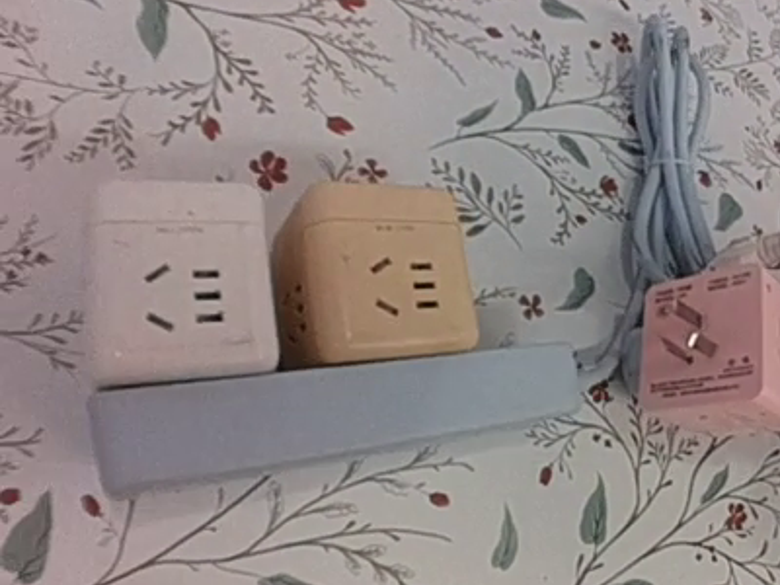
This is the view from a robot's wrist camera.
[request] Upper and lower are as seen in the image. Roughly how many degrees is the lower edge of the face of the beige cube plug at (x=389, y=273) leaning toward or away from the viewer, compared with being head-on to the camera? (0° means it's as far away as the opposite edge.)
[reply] toward by 20°
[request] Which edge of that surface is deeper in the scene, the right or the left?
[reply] right
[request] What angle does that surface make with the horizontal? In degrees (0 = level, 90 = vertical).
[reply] 5°
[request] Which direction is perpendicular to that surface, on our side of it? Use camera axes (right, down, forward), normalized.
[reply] [0.38, -0.29, -0.88]
